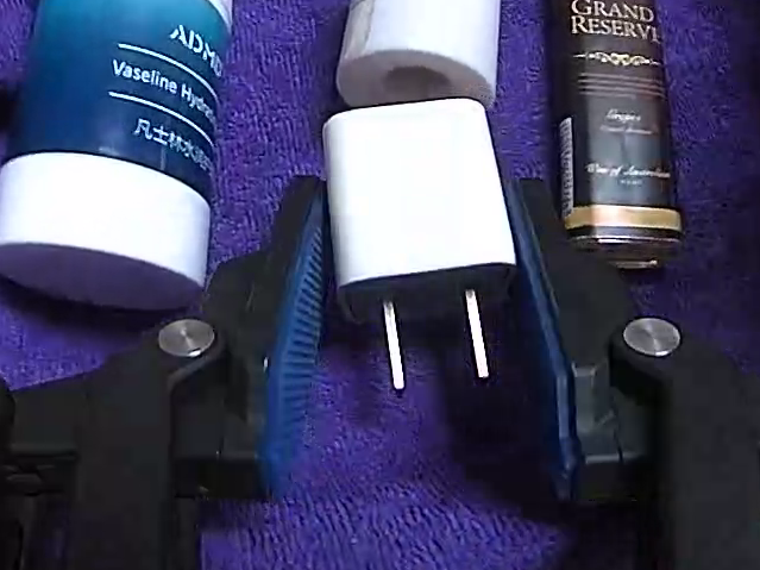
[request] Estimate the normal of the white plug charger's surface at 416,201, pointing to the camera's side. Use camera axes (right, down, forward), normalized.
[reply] [0.01, -0.28, -0.96]
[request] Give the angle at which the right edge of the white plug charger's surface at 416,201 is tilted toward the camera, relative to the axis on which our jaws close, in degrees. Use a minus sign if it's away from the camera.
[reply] -2
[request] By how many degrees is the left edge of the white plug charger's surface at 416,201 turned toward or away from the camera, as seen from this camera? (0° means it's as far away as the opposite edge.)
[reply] toward by 3°
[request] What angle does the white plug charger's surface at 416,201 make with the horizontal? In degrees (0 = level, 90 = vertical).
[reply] 2°
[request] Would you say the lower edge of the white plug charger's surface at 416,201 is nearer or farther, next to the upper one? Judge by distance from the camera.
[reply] nearer
